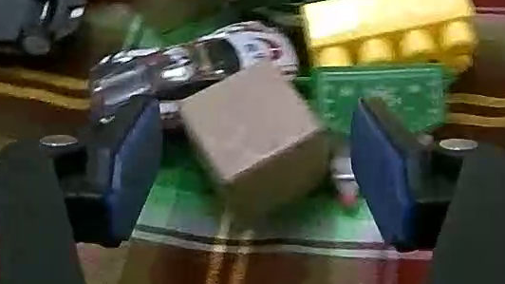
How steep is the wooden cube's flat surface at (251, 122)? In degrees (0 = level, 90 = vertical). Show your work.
Normal (right, down, forward): [-0.09, -0.56, -0.83]
Up: [-0.02, -0.64, -0.77]
Result: 7°
